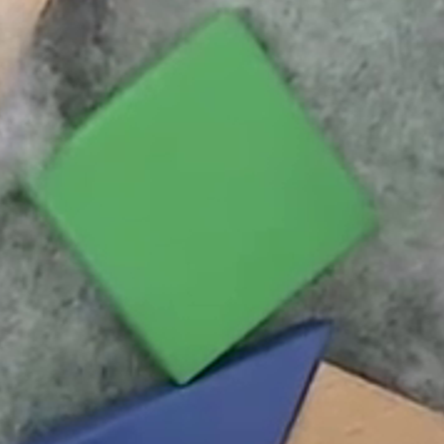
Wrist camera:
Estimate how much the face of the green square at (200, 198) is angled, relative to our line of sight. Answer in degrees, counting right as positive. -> 14
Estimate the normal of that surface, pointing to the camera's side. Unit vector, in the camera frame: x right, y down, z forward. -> (0.26, 0.01, -0.97)
